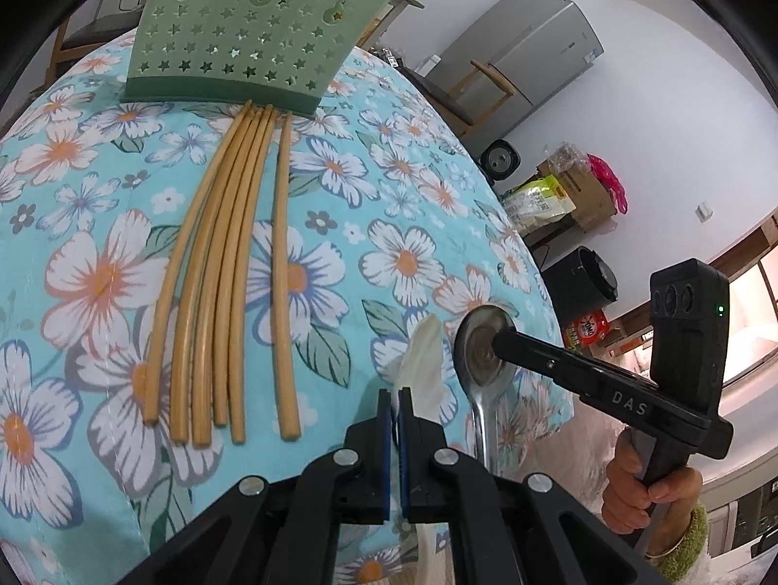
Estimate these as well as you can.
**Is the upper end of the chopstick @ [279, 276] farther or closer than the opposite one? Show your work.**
Ends: upper [289, 113]; lower [292, 440]
Axis, lower to upper (right, down, forward): (-0.20, -0.85, 0.48)
Result: Farther.

